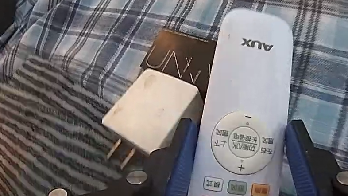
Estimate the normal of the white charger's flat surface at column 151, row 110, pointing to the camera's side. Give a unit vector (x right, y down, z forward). (-0.32, -0.59, -0.74)
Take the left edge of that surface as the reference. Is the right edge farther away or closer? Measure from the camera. Closer
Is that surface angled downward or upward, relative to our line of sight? Upward
